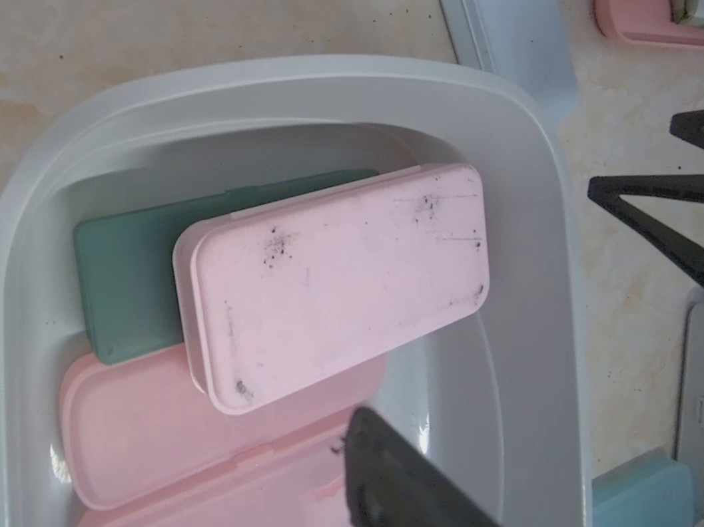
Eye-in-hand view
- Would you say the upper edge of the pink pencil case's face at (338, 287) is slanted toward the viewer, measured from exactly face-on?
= yes
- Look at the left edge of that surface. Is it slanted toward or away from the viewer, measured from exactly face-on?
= toward
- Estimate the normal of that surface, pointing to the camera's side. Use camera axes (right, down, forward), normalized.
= [0.69, 0.18, -0.70]
